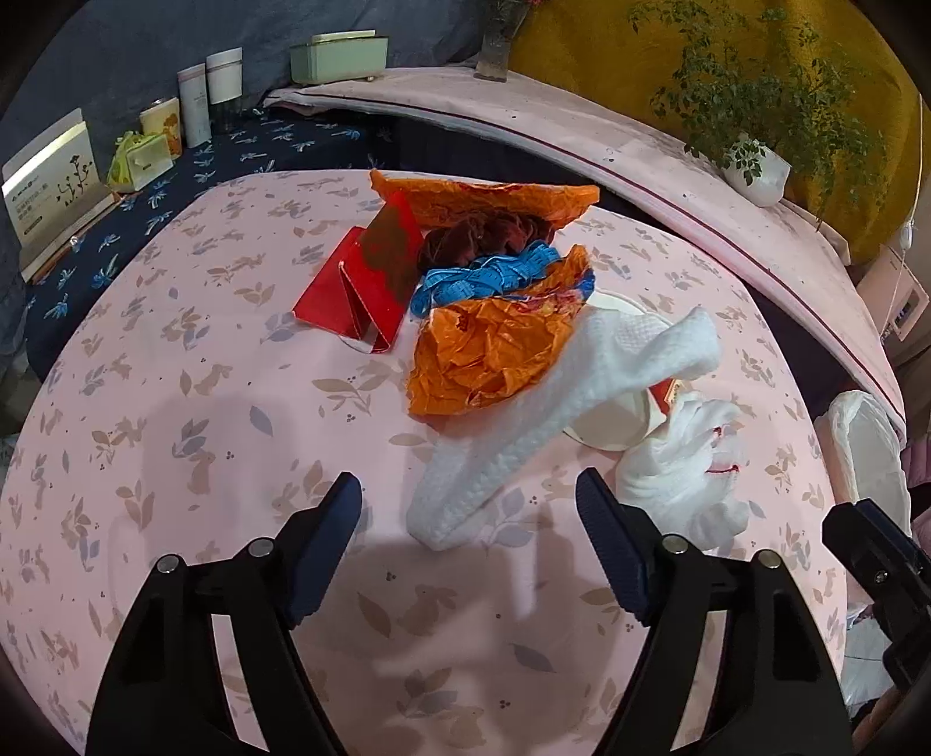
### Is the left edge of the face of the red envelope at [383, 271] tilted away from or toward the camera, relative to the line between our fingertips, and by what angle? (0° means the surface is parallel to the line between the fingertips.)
68° toward.

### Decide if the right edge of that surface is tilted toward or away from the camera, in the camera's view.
Away.

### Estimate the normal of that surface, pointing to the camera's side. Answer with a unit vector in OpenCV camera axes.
(0.93, -0.06, -0.36)

